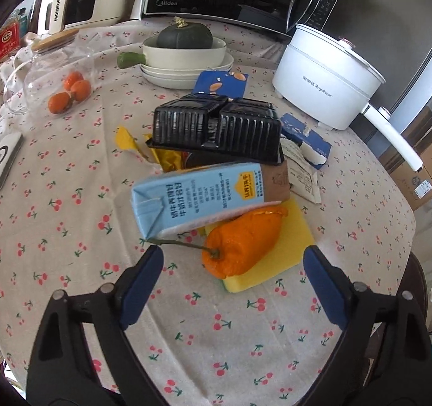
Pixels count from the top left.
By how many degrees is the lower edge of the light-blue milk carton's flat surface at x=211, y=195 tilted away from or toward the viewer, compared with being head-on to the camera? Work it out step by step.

Normal (right, down, forward): [0.39, 0.04, -0.92]
Result: 0 deg

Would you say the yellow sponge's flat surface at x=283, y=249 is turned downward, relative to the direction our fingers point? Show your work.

Normal (right, down, forward): [0.28, -0.32, -0.91]
Fingers: [0.07, -0.30, 0.95]
Result: no

